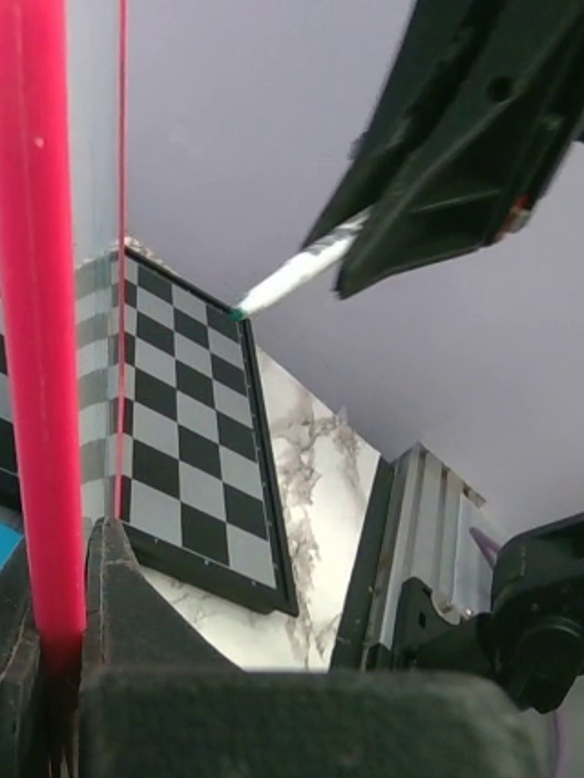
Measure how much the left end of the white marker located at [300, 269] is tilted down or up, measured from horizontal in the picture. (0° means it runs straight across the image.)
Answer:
35 degrees down.
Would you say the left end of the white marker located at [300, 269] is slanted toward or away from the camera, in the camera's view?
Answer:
Toward.
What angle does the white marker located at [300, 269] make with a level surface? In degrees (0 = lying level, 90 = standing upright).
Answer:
28 degrees.
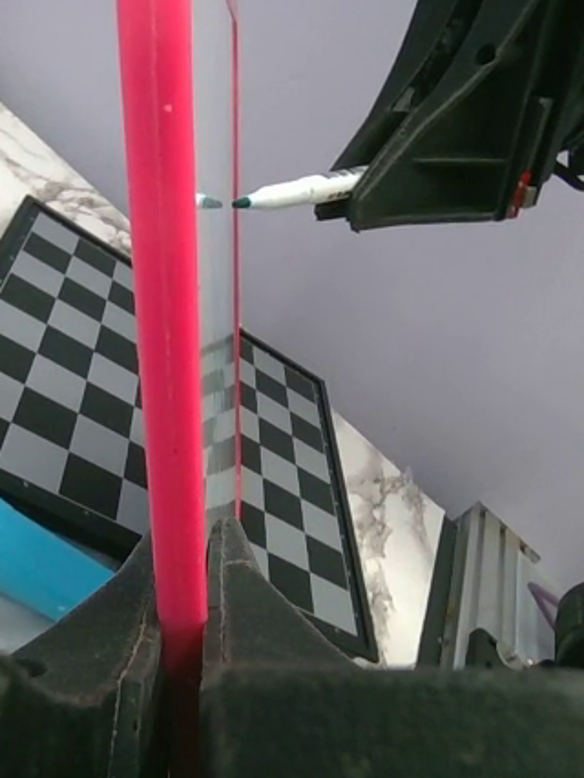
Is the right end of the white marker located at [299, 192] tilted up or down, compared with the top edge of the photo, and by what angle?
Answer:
11 degrees up.
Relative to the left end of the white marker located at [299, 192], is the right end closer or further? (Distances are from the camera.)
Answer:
Further.
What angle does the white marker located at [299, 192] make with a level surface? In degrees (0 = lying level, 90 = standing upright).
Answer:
22 degrees.
